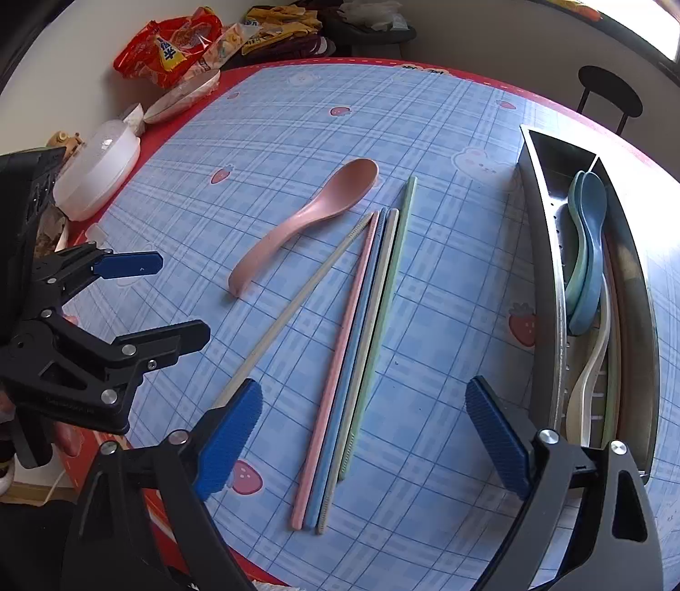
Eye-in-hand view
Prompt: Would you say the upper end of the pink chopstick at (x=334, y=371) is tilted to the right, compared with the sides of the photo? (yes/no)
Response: Yes.

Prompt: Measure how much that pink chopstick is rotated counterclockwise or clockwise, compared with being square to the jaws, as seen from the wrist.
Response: 16 degrees CW.

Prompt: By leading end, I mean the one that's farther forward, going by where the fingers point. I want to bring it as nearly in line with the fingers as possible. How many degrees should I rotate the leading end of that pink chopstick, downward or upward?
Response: Turn it 53 degrees down.

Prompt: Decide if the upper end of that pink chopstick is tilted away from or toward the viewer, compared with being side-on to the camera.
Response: Away.

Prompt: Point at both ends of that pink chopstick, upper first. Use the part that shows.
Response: (x=377, y=211) and (x=294, y=529)

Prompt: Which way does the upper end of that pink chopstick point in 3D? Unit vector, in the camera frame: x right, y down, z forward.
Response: (0.26, -0.90, 0.37)

